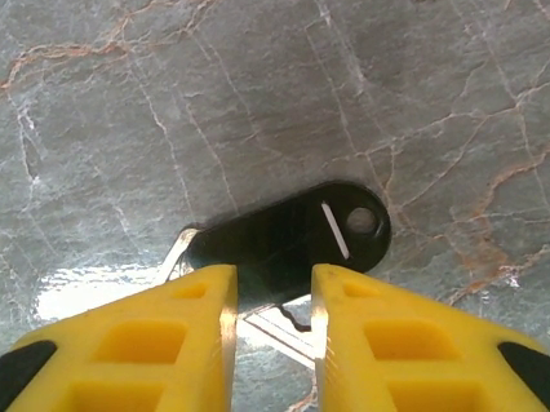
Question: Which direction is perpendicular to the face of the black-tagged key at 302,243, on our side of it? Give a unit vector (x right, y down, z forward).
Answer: (-0.09, 0.30, -0.95)

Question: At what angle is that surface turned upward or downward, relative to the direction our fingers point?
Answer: upward by 20 degrees

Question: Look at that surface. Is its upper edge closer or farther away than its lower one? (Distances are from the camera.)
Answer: closer

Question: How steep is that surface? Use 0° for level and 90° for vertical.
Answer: 2 degrees

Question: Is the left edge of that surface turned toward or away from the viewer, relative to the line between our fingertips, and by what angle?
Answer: away from the viewer by 5 degrees

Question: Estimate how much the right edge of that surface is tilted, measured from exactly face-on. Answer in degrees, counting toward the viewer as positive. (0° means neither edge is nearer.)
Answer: 2

